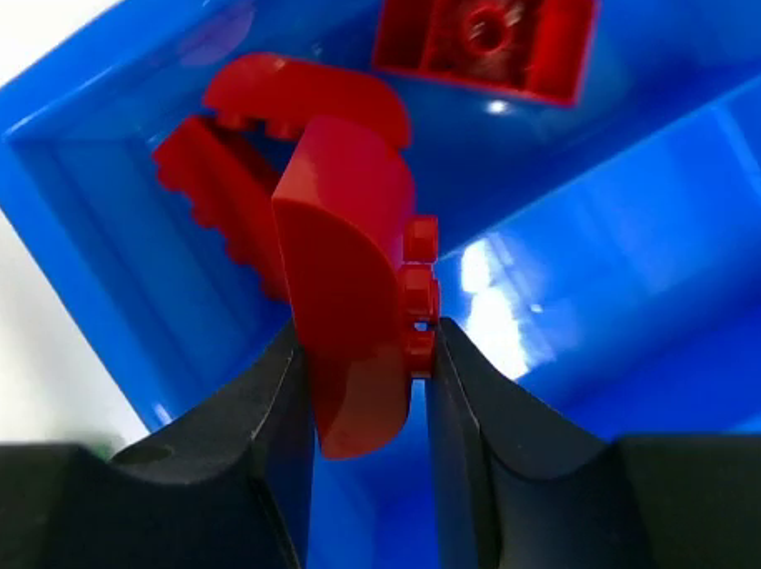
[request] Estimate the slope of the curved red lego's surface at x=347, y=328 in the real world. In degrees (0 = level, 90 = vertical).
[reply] 21°
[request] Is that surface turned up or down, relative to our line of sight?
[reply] down
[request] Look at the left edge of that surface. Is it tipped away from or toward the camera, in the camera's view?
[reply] away
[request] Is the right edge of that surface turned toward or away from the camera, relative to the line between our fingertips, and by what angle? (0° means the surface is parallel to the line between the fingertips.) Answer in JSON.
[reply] {"direction": "toward", "degrees": 6}
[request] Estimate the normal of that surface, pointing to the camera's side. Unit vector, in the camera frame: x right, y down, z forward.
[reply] (-0.11, 0.55, -0.83)
